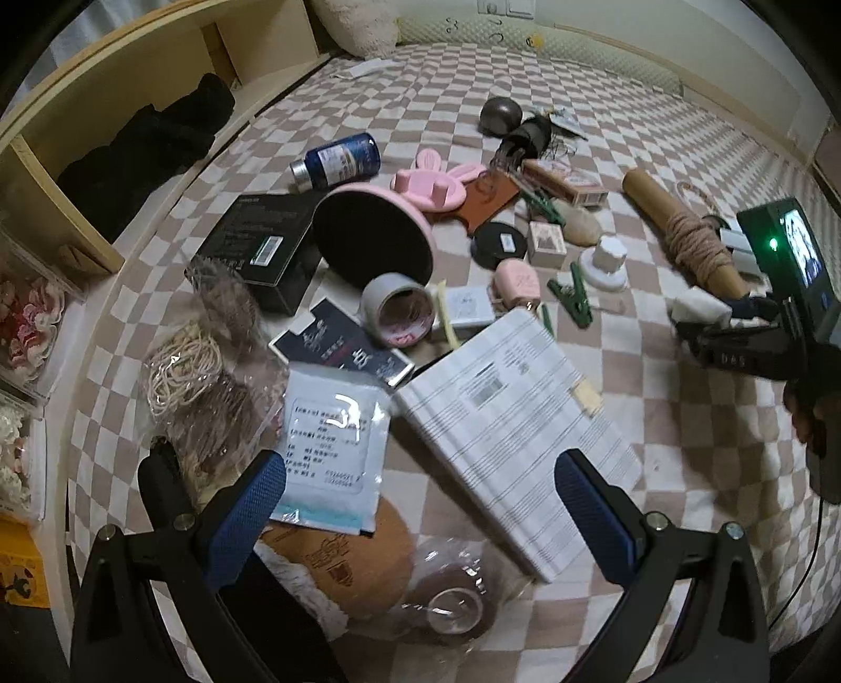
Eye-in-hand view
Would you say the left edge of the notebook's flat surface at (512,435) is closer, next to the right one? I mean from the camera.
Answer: yes
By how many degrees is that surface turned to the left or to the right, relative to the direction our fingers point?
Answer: right by 6°
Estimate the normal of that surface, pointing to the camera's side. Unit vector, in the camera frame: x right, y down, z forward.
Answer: (0.11, -0.39, -0.91)
